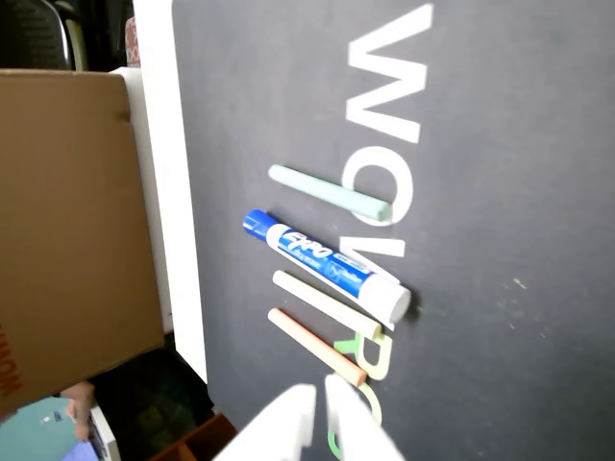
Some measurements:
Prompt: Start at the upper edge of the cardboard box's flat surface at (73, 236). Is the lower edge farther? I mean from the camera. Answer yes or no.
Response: yes

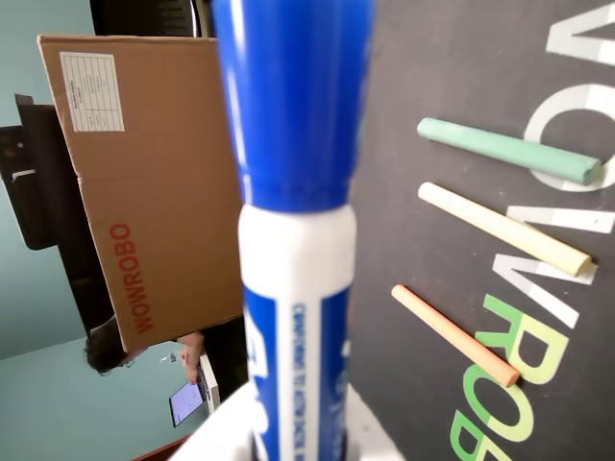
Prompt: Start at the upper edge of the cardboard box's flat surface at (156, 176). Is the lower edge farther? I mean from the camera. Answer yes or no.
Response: yes

